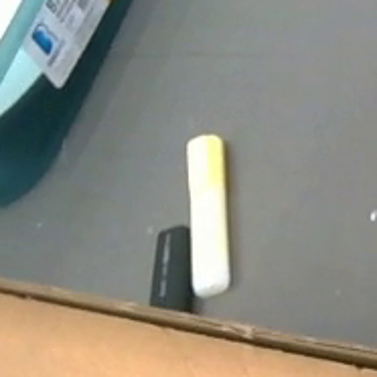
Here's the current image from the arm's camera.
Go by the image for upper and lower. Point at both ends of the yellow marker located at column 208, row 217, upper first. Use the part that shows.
column 205, row 134 and column 211, row 296
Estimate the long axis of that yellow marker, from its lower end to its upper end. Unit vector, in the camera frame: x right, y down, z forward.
[0.01, -0.81, 0.59]
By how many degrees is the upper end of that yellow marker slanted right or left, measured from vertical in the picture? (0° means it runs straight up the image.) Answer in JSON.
{"direction": "left", "degrees": 2}
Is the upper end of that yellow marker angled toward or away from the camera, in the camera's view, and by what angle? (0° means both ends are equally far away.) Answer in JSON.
{"direction": "away", "degrees": 35}
